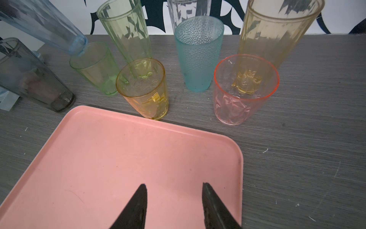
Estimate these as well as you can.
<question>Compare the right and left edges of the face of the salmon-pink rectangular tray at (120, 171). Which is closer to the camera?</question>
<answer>right</answer>
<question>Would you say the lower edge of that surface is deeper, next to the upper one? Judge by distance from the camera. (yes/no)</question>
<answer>no</answer>
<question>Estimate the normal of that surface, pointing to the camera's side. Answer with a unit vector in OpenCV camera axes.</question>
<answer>(-0.10, -0.50, -0.86)</answer>
